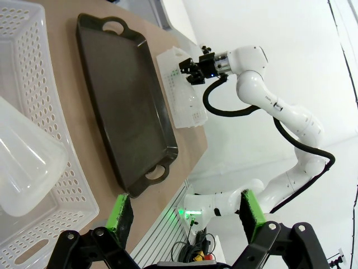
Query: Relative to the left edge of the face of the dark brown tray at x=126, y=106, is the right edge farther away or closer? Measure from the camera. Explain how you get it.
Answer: Normal (right, down, forward): x=0.90, y=-0.20, z=-0.39
Result: Farther away
